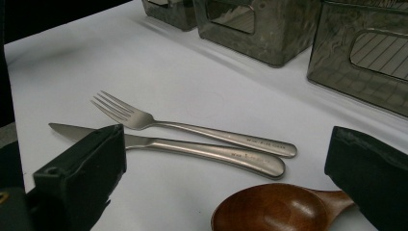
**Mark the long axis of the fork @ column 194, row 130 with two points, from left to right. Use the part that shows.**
column 88, row 108 and column 296, row 151

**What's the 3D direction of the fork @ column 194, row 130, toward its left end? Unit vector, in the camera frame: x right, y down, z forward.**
(-0.91, -0.16, 0.38)

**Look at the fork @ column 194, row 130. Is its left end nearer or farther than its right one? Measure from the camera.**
Farther.

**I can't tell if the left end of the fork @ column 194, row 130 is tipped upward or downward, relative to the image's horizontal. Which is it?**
Up.

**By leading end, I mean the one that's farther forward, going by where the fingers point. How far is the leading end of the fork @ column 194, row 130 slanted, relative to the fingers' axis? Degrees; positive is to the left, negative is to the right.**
65

